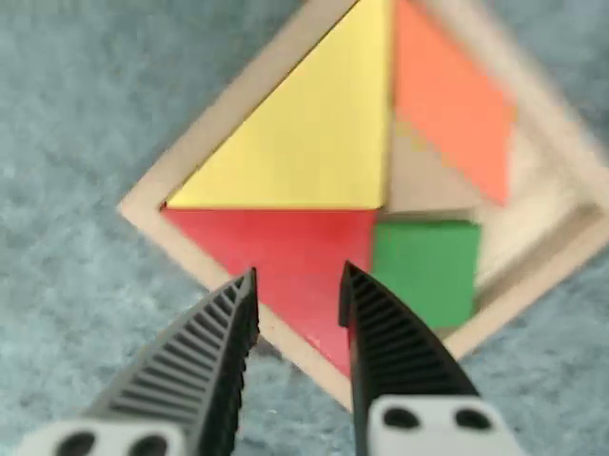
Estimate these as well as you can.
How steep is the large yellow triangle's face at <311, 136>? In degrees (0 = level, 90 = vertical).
1 degree

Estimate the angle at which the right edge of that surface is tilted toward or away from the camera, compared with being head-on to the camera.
Away by 1 degree

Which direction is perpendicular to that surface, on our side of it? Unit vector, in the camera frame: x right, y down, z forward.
(-0.01, 0.29, -0.96)

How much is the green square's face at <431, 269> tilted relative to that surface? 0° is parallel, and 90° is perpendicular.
2 degrees

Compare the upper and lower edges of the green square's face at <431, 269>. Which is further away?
Lower

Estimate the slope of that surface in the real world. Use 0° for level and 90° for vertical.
3 degrees

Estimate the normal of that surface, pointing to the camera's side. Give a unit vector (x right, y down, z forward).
(-0.02, 0.32, -0.95)

